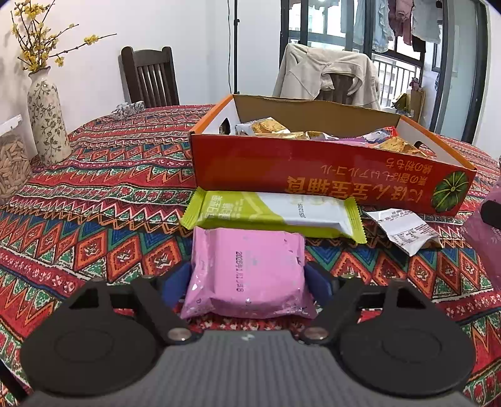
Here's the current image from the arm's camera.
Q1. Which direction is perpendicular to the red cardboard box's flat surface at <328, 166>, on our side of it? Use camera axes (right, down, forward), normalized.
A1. (-0.09, 0.62, -0.78)

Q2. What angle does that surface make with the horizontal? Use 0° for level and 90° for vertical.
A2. 87 degrees

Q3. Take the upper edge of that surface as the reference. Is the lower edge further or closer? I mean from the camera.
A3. further

